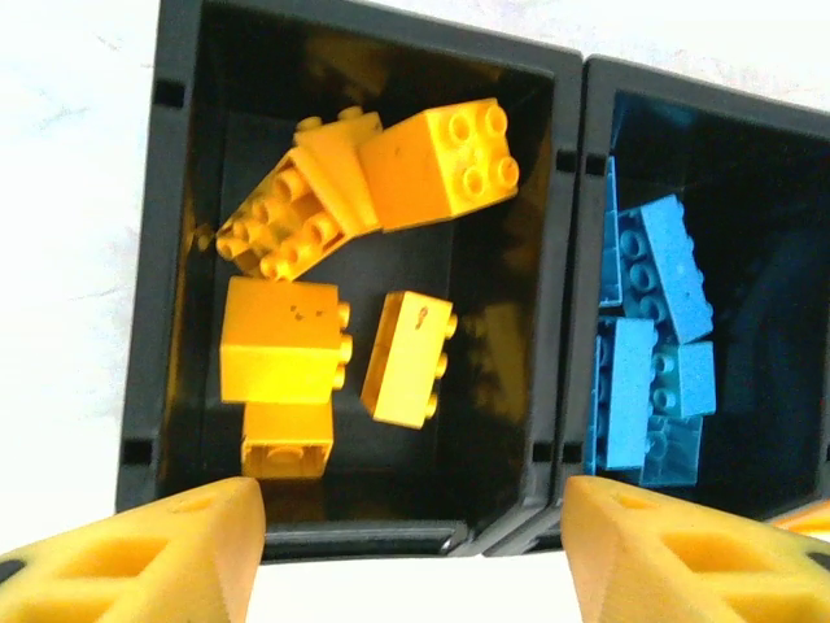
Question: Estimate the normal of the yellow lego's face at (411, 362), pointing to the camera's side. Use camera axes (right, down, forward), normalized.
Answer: [0.27, 0.03, -0.96]

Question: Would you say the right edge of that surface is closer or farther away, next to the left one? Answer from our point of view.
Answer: Farther away.

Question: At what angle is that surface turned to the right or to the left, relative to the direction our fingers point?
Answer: 16° right.

